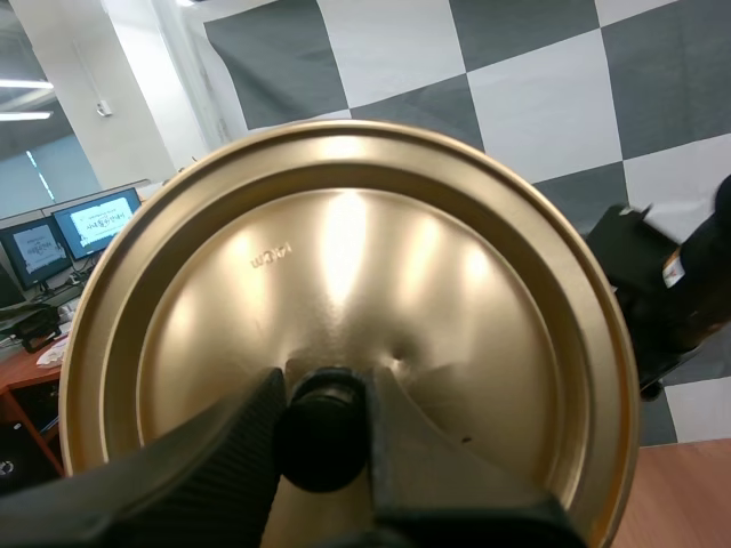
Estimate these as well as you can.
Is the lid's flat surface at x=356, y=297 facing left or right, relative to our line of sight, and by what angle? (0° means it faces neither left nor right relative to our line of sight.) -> 7° left
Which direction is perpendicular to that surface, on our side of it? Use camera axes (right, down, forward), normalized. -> x=-0.10, y=-0.04, z=-0.99
